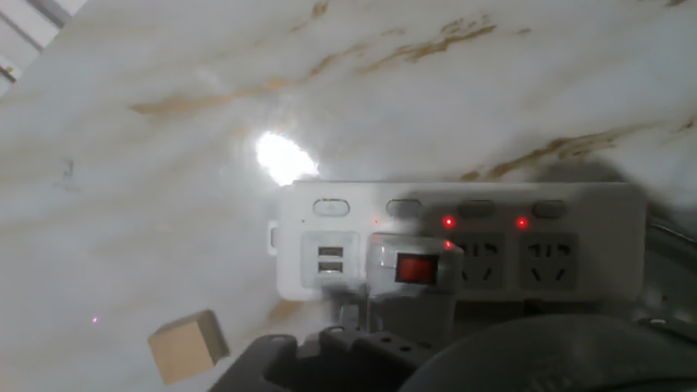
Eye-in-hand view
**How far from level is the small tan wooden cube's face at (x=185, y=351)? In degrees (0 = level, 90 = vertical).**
1 deg.

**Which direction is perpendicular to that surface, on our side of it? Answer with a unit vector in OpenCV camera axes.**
[0.03, 0.03, -1.00]

